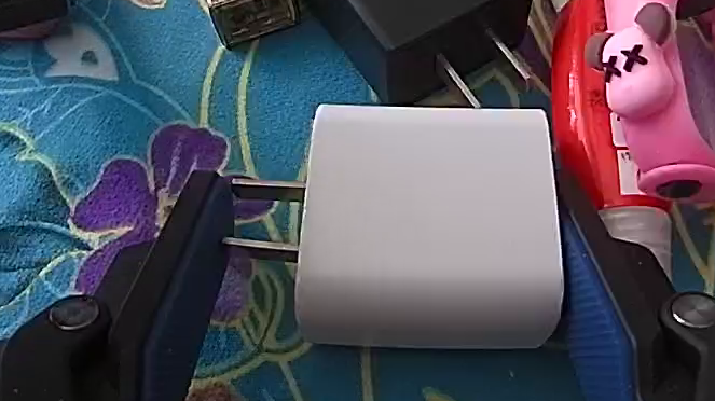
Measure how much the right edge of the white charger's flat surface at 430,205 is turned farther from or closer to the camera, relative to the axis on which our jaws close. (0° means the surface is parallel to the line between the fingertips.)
3 degrees closer.

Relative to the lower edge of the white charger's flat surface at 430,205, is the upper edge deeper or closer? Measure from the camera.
Deeper.

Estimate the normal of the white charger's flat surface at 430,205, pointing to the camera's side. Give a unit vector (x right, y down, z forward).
x=-0.07, y=-0.43, z=-0.90

